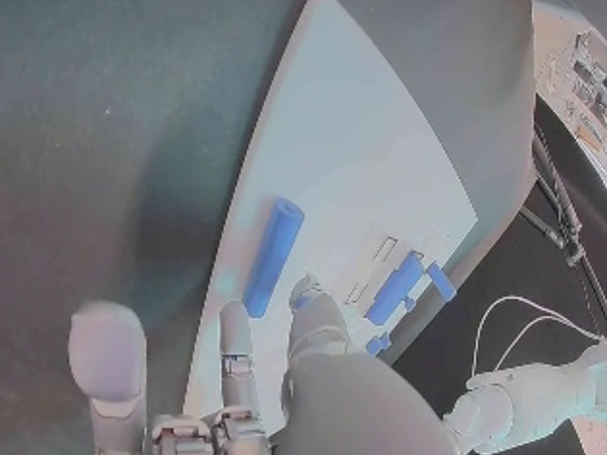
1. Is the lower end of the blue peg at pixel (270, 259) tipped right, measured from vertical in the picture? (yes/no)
no
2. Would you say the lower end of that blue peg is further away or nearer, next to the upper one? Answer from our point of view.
further away
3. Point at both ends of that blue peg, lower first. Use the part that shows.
(250, 315) and (292, 202)
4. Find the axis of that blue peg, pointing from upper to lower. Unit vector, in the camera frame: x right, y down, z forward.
x=-0.44, y=0.83, z=0.33
